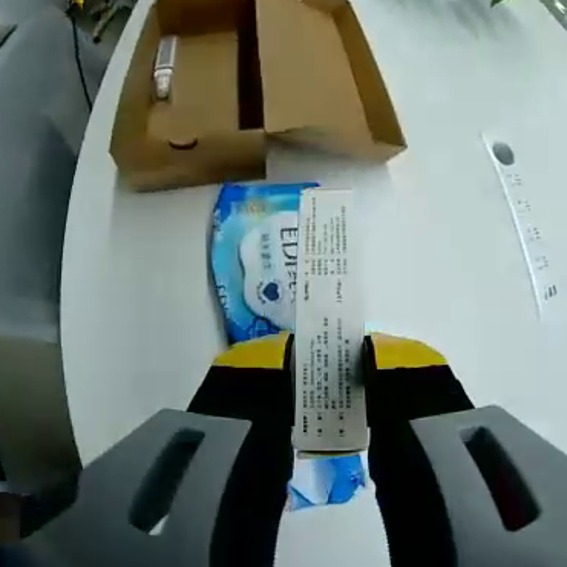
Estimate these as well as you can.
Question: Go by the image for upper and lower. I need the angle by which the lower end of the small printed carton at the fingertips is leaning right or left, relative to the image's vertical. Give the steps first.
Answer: Ends: lower (330, 452); upper (324, 189)
Result: right by 1 degree

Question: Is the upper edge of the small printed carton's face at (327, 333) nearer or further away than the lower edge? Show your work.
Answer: Normal (right, down, forward): (-0.18, -0.32, -0.93)
Result: further away

